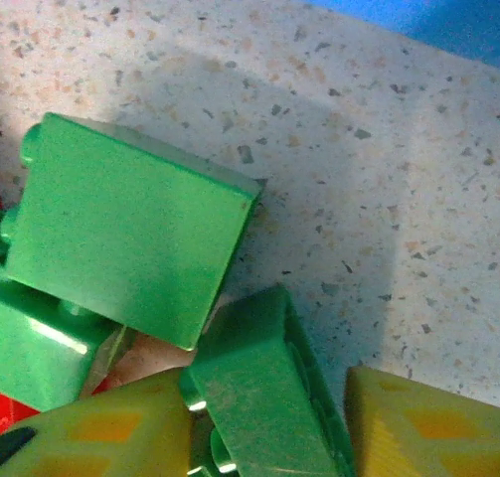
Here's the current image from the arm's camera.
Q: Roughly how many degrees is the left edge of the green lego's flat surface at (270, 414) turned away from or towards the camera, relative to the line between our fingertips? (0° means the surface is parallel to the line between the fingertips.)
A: away by 3 degrees
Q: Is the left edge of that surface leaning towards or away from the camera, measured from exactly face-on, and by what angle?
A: away by 3 degrees
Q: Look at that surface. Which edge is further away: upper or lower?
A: lower
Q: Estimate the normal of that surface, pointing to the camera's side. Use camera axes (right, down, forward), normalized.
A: [-0.09, 0.22, -0.97]
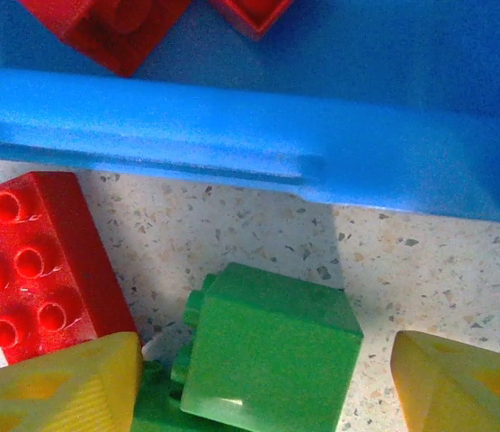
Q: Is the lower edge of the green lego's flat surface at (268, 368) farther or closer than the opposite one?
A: farther
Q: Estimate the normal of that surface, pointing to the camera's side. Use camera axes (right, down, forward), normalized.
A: [-0.13, 0.08, -0.99]
